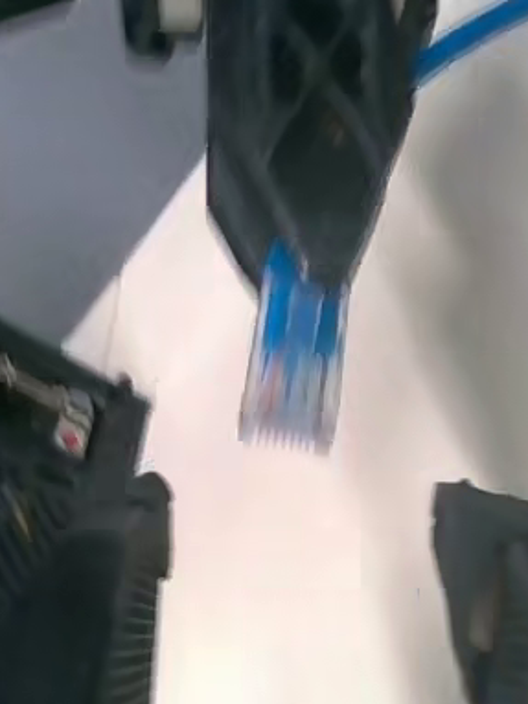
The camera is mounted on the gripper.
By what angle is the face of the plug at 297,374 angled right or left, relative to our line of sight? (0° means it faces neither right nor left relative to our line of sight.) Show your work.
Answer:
Normal (right, down, forward): x=-0.09, y=-0.51, z=-0.86
Result: left by 3 degrees
